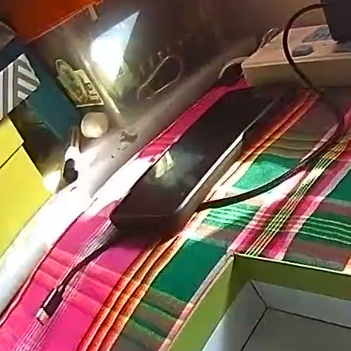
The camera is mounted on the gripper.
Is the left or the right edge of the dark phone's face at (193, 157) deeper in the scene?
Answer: left
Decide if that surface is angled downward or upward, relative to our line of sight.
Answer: up
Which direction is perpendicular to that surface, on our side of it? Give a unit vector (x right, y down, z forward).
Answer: [-0.49, -0.78, -0.39]
